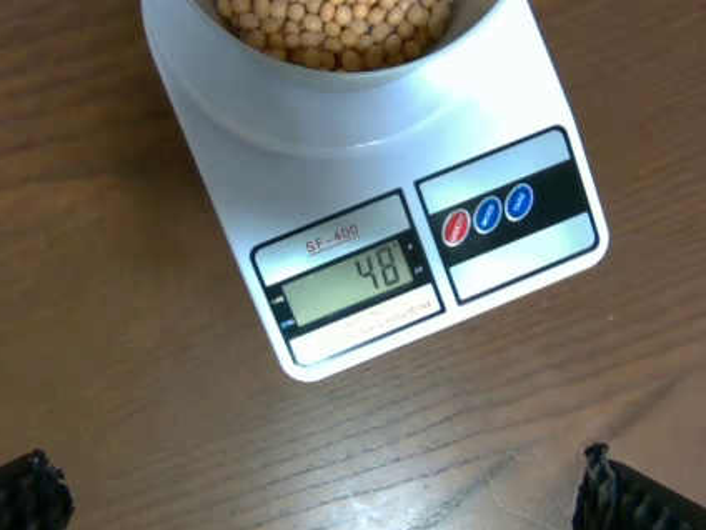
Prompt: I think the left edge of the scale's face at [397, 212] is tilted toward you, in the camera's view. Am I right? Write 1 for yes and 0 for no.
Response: 1

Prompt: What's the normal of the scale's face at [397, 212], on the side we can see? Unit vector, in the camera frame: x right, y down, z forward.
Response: (0.13, 0.03, -0.99)

